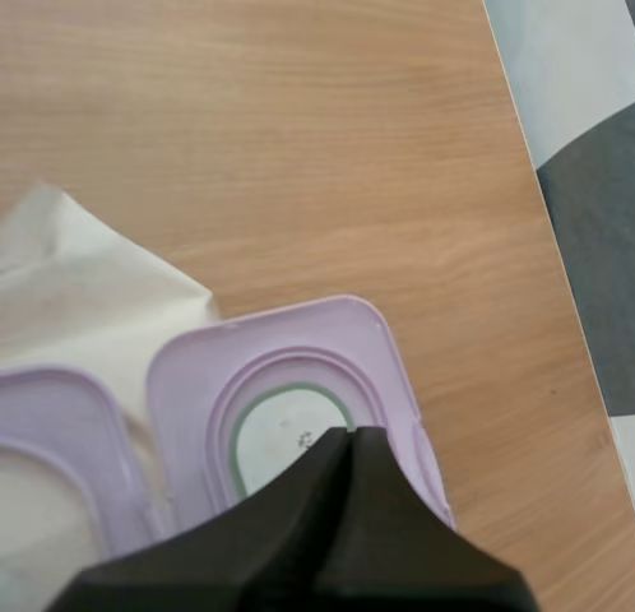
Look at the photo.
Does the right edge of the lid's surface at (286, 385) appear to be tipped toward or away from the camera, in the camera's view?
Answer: away
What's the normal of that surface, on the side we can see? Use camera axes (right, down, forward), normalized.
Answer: (0.28, -0.05, -0.96)
